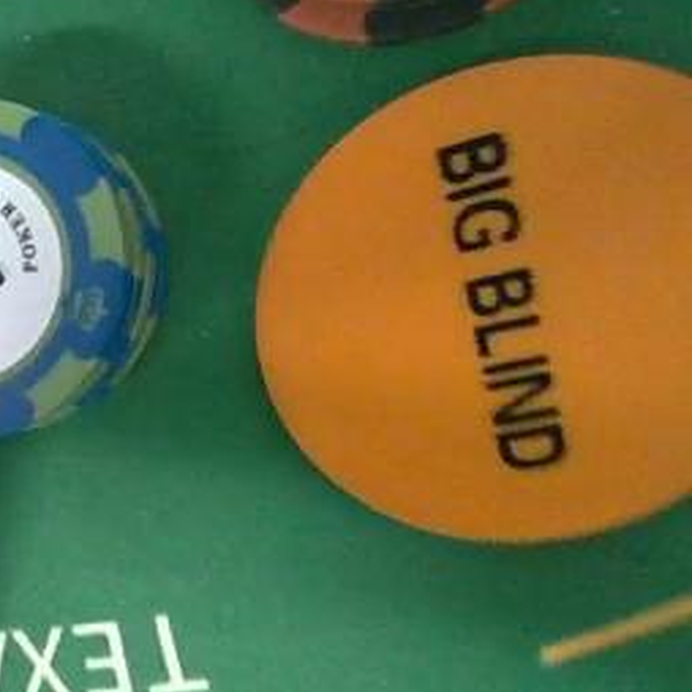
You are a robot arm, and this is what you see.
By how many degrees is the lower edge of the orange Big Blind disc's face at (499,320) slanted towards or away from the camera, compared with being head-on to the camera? 0°
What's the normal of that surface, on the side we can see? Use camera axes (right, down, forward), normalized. [-0.11, 0.02, -0.99]
